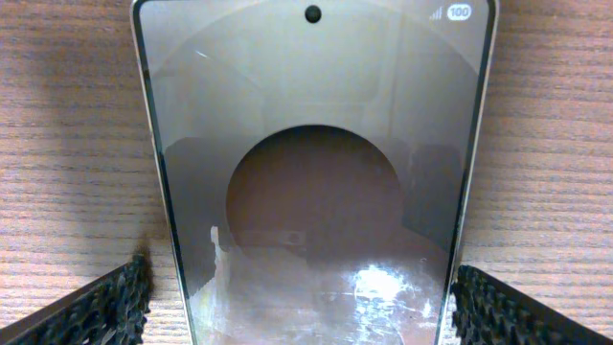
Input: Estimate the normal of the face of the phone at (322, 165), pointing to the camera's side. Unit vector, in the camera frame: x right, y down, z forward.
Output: x=0.00, y=0.33, z=-0.94
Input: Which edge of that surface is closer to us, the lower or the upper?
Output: The upper edge.
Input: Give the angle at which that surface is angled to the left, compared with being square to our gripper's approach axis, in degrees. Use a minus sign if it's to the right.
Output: -1
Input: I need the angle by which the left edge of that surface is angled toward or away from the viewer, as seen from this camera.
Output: 3° toward the viewer.
